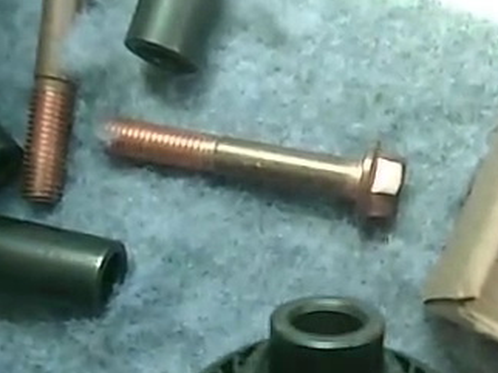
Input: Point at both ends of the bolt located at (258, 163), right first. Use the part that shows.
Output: (402, 189) and (103, 135)
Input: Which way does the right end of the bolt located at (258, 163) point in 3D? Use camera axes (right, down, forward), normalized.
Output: (0.95, 0.17, -0.26)
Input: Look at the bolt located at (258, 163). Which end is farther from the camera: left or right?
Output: Left.
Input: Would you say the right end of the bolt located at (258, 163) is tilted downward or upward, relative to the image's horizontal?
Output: Down.
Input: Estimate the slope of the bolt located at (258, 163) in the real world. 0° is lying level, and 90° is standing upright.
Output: 5°.
